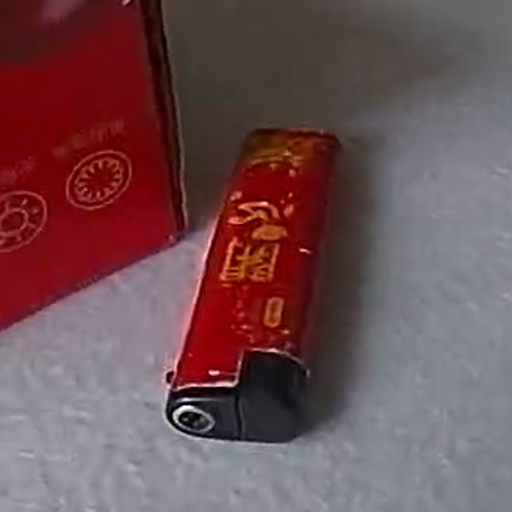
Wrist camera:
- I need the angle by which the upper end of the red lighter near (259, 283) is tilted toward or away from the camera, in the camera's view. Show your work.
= Ends: upper (298, 127); lower (222, 443)
Axis, lower to upper (right, down, forward): (0.15, -0.66, 0.74)
Result: Away from the camera by 48 degrees
